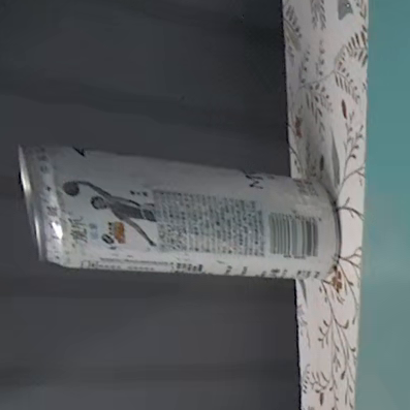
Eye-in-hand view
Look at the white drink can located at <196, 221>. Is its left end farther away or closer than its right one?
closer
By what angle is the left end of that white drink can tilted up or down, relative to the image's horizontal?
6 degrees up
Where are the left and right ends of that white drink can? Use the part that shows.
<23, 202> and <339, 237>
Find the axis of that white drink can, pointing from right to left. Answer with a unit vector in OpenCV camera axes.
x=-0.98, y=-0.02, z=-0.20
